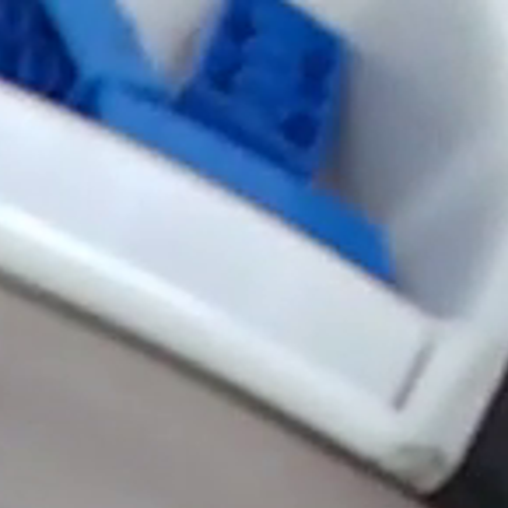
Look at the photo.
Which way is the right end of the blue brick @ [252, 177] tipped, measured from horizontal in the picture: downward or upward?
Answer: Down.
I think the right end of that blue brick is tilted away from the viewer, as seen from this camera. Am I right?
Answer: Yes.
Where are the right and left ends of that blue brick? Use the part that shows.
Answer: [400, 265] and [99, 98]
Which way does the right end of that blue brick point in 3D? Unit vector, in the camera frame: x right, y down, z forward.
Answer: [0.84, 0.42, 0.33]
